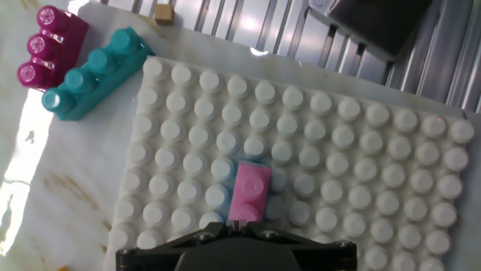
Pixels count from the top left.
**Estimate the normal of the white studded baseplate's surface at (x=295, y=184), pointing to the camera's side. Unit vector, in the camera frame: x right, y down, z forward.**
x=-0.02, y=-0.02, z=-1.00

